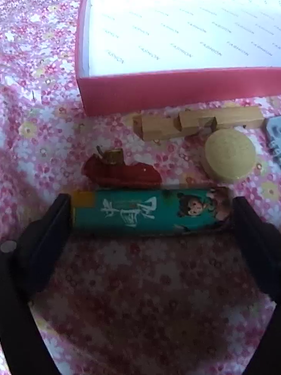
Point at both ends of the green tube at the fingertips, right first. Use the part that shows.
(x=230, y=208) and (x=71, y=211)

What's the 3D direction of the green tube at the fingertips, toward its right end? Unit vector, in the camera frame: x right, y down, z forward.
[1.00, -0.01, -0.02]

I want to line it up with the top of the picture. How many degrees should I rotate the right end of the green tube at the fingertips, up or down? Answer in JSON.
{"turn": "down", "degrees": 1}

